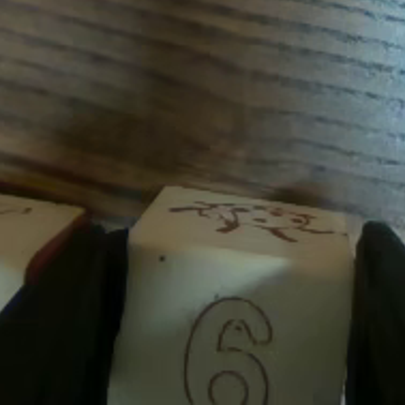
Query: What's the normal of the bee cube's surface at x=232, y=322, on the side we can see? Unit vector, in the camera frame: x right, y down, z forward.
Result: [-0.08, 0.23, -0.97]
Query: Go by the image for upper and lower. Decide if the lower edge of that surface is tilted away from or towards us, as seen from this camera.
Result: away
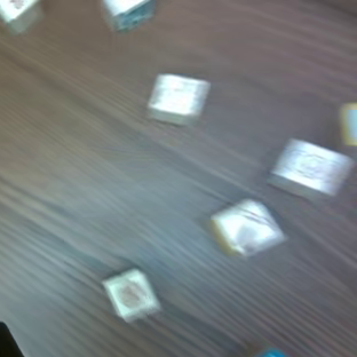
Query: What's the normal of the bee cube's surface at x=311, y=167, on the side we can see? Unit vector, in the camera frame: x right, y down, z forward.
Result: [0.13, -0.14, -0.98]
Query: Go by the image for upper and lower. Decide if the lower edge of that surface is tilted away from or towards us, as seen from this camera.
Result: towards
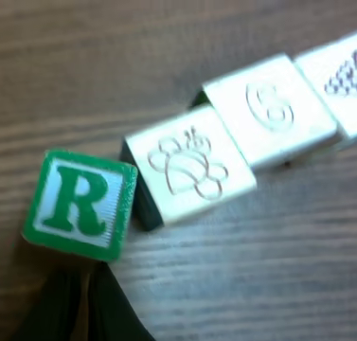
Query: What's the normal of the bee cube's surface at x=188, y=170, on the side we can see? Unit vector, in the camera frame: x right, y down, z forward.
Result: [0.24, -0.29, -0.93]
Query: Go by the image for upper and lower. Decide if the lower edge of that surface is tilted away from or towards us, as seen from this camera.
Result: towards
